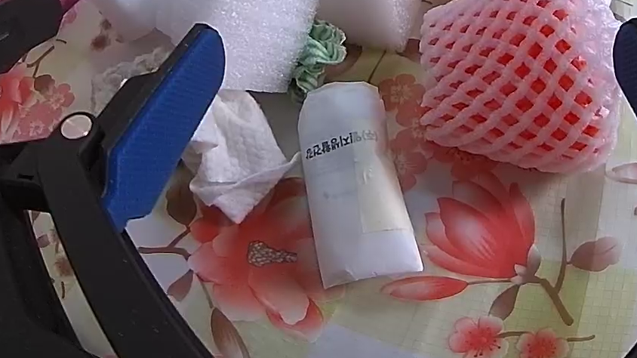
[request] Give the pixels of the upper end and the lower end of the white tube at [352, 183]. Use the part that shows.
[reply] [334, 82] and [373, 281]
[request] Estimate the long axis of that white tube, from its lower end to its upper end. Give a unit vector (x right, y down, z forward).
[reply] [-0.10, -0.92, 0.38]
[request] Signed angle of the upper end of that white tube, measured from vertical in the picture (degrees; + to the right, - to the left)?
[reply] -11
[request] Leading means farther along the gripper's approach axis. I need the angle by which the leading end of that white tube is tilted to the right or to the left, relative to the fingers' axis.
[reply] 14 degrees left
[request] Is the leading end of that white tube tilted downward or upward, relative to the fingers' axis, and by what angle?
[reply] 19 degrees up
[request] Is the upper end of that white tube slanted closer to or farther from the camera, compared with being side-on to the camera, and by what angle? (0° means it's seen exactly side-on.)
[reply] 23 degrees farther
